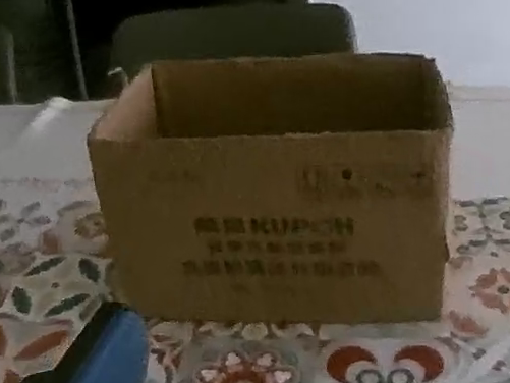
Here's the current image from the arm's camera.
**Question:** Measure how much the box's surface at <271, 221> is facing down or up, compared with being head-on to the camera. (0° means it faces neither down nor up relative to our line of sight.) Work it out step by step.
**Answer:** Normal (right, down, forward): (-0.16, 0.52, -0.84)
Result: 35° down

